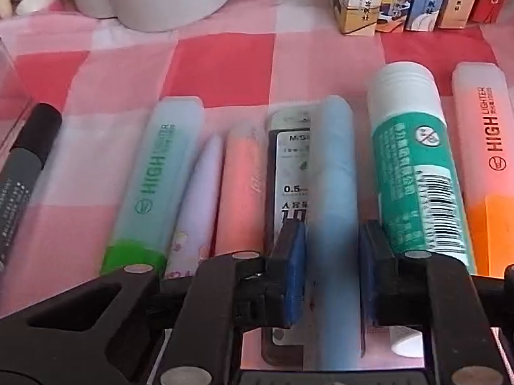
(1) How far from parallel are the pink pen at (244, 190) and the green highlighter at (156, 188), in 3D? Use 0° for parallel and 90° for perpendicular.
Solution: 6 deg
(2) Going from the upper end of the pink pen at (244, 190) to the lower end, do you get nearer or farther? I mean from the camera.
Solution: nearer
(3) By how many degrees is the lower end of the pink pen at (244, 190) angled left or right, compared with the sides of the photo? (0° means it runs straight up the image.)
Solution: left by 4 deg
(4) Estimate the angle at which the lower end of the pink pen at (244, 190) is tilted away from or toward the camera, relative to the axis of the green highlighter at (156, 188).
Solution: toward by 4 deg
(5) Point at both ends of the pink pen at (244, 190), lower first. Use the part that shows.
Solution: (239, 257) and (249, 123)
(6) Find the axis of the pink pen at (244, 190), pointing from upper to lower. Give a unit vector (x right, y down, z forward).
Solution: [-0.05, 0.78, -0.62]
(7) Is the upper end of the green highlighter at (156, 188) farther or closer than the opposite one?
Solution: farther
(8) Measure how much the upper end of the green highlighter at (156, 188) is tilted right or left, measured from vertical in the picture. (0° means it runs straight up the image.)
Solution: right by 17 deg
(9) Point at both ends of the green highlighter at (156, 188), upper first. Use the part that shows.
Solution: (186, 93) and (130, 283)
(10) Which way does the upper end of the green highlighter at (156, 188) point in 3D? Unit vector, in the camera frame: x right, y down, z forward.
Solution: [0.13, -0.81, 0.57]
